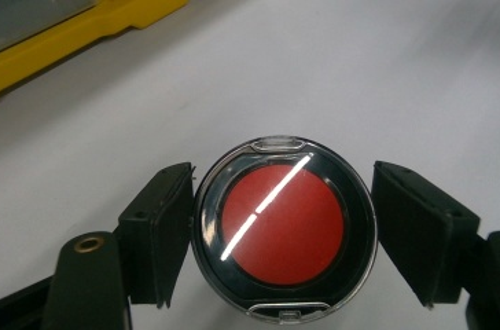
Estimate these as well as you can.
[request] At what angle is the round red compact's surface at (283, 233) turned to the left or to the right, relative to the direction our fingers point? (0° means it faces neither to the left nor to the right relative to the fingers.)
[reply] 1° to the left.
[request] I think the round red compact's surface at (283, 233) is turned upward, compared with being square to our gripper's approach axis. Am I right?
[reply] Yes.
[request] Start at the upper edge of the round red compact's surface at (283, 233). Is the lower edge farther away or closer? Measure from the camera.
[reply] Closer.
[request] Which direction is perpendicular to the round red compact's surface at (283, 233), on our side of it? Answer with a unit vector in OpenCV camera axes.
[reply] [-0.02, -0.39, -0.92]
